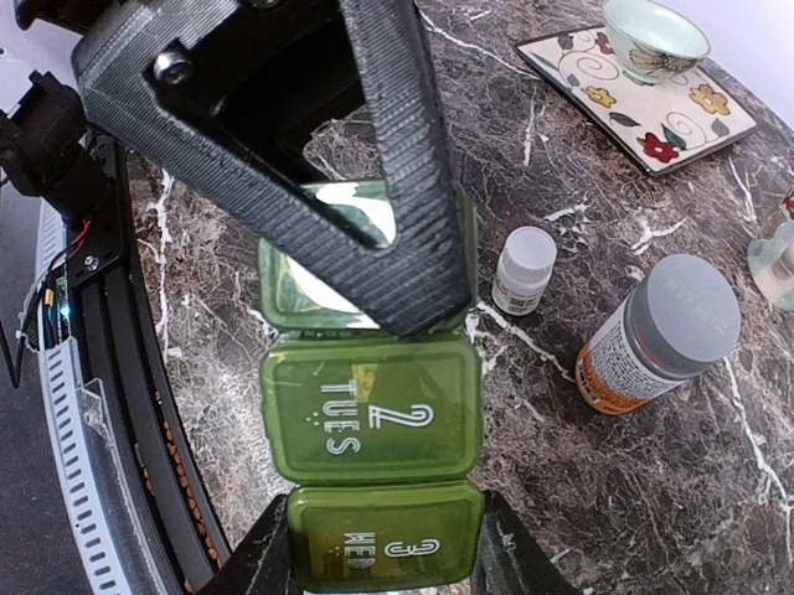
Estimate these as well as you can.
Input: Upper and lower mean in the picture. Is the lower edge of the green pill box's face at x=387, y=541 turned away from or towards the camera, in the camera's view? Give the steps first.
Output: Normal (right, down, forward): [0.08, 0.08, -0.99]
Result: away from the camera
